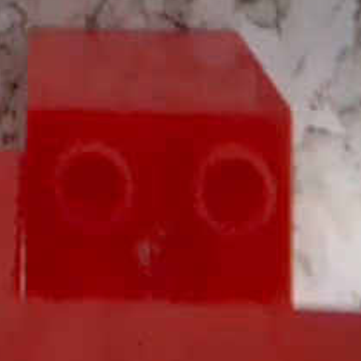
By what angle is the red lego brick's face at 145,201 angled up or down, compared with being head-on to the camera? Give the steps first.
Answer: Normal (right, down, forward): [0.22, 0.15, -0.96]
Result: 10 degrees down
